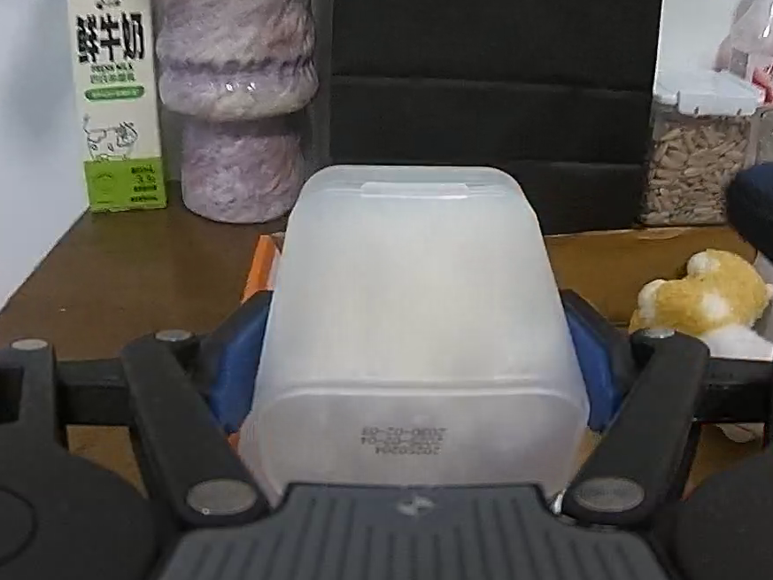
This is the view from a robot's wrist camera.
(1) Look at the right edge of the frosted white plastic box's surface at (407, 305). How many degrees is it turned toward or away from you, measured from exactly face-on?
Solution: away by 1 deg
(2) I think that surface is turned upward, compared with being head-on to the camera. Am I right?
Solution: yes
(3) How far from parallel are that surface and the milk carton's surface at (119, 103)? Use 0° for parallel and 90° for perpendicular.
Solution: 78 deg
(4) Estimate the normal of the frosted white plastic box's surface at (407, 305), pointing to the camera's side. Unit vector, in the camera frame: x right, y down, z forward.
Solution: (-0.01, -0.72, -0.69)
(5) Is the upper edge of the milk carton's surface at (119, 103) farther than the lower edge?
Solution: no
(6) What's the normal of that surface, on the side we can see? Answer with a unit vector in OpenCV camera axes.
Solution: (0.24, 0.51, -0.83)
